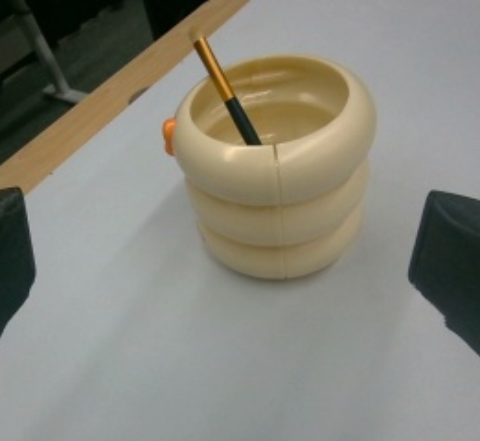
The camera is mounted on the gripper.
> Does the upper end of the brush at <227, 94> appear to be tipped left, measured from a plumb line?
yes
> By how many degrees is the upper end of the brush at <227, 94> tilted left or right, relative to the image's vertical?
left by 28°
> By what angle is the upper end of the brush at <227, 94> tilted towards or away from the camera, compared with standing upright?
away by 33°
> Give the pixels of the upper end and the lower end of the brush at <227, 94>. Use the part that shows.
<197, 38> and <255, 146>
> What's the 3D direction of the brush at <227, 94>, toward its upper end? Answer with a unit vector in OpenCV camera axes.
x=-0.47, y=-0.84, z=-0.26
